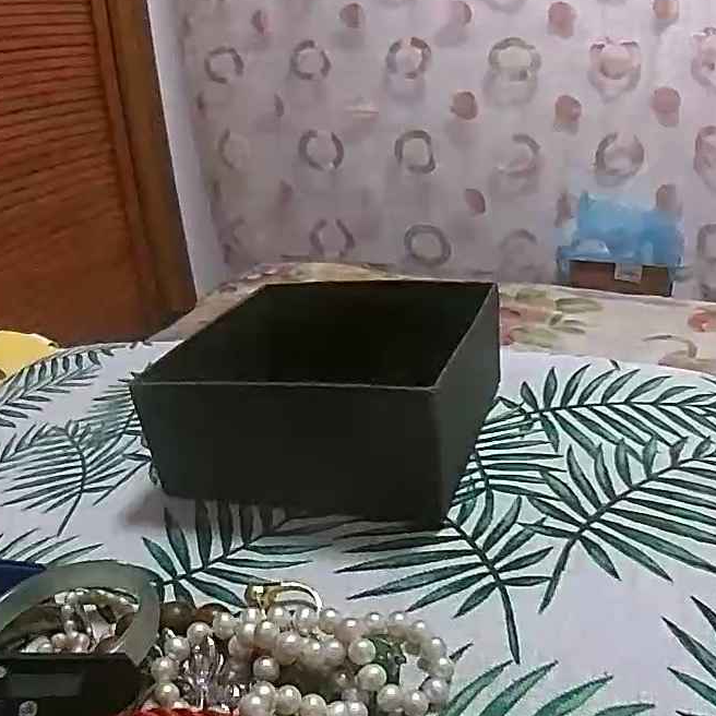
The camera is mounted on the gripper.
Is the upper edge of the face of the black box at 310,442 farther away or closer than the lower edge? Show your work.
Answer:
Normal (right, down, forward): (-0.34, 0.41, -0.85)
Result: Closer
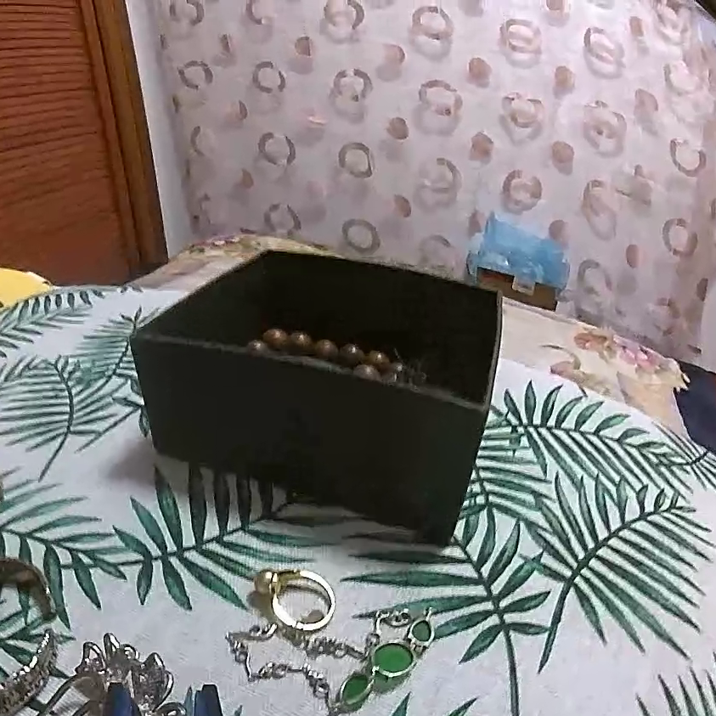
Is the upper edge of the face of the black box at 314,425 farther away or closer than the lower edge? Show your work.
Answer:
Normal (right, down, forward): (-0.29, 0.42, -0.86)
Result: Closer
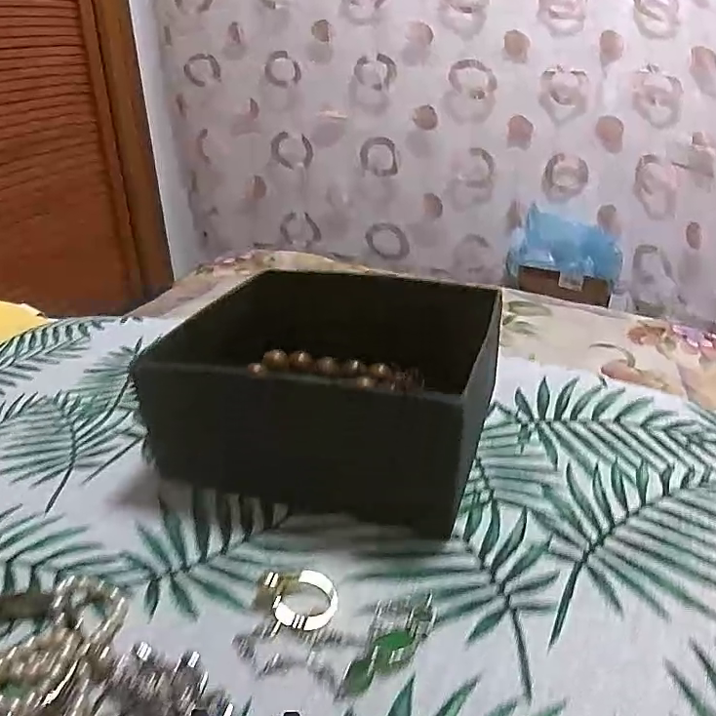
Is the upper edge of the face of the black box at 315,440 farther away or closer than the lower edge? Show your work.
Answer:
Normal (right, down, forward): (-0.30, 0.41, -0.86)
Result: Closer
